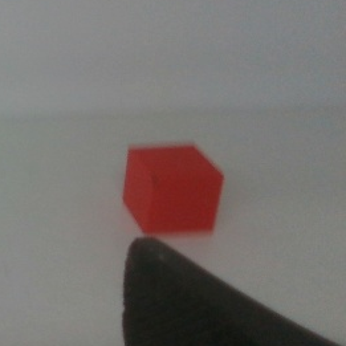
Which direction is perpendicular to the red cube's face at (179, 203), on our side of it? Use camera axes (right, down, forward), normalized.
x=0.33, y=0.45, z=-0.83
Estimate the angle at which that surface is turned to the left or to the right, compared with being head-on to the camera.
right by 23°
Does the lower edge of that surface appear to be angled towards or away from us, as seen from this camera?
away
